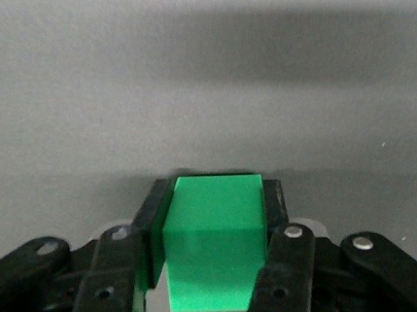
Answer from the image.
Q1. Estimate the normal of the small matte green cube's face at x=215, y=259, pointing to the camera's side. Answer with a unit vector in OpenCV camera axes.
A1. x=-0.05, y=0.36, z=-0.93

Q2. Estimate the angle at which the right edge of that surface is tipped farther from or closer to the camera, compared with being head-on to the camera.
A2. closer by 2°

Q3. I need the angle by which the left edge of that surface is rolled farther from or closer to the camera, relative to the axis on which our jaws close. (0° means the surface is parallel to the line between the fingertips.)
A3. closer by 2°

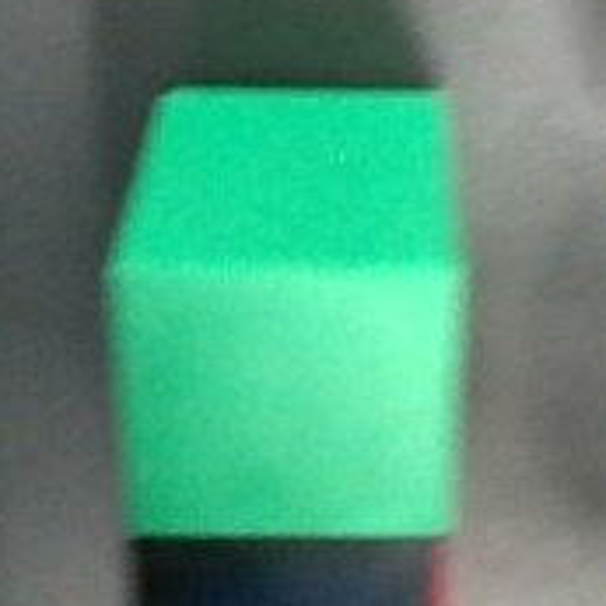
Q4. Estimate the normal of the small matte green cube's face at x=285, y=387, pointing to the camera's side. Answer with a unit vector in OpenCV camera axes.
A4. x=-0.04, y=0.59, z=-0.80

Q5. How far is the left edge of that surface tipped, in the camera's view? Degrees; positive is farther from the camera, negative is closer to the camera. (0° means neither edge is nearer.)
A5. 4

